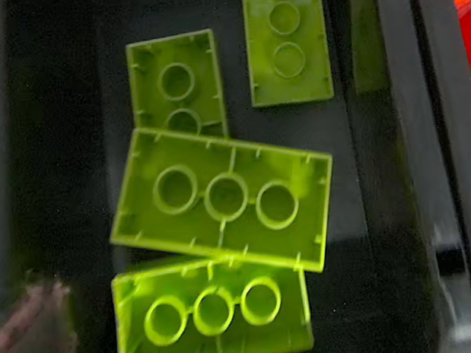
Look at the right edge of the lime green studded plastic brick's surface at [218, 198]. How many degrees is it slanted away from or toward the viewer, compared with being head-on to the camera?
toward the viewer by 3 deg
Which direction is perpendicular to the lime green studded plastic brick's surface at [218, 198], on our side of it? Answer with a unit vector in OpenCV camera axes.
[-0.03, -0.03, -1.00]
